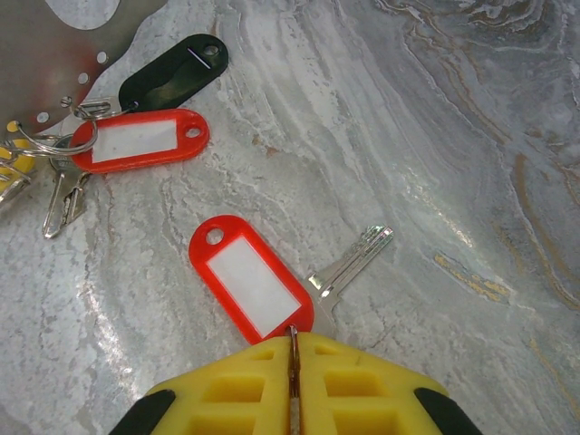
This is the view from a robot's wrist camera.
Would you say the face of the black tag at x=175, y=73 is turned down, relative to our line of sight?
No.

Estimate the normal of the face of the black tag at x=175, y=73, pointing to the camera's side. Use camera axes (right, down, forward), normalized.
(-0.01, -0.34, -0.94)

